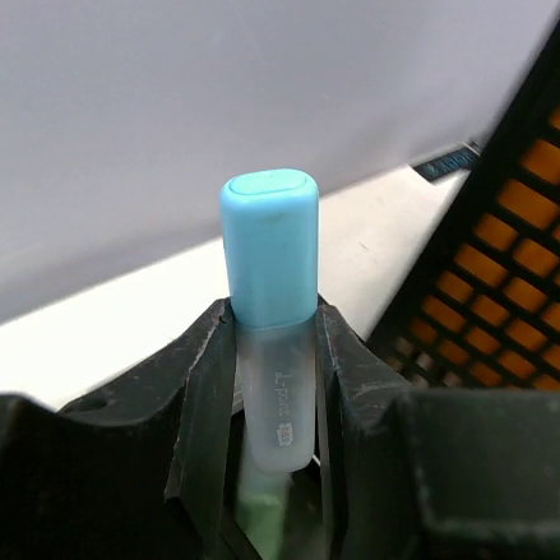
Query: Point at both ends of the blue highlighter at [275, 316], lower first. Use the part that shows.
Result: [284, 472] and [267, 169]
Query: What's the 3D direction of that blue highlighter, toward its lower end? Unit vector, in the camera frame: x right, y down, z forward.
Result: x=0.04, y=0.81, z=0.58
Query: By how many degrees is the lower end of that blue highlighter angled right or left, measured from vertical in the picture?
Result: 3° right
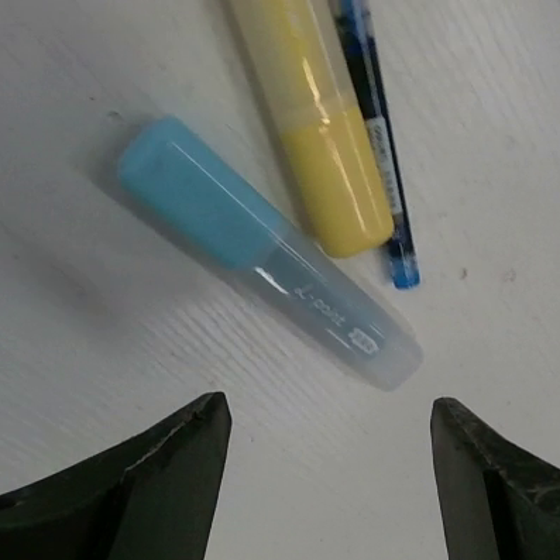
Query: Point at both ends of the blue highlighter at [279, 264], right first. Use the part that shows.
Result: [409, 377] and [136, 138]
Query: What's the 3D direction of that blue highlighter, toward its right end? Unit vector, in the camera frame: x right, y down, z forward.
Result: x=0.69, y=0.59, z=0.43
